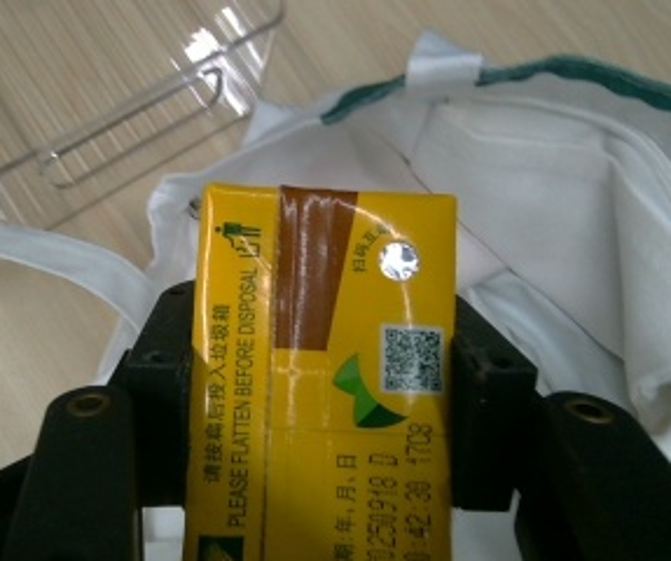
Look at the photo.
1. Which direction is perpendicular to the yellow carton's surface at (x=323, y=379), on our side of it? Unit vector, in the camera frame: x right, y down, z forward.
(0.15, -0.09, -0.98)
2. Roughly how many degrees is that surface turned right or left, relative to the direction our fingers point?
Left by 1°
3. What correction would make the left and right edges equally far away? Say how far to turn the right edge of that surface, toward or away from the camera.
Turn it toward the camera by 7°
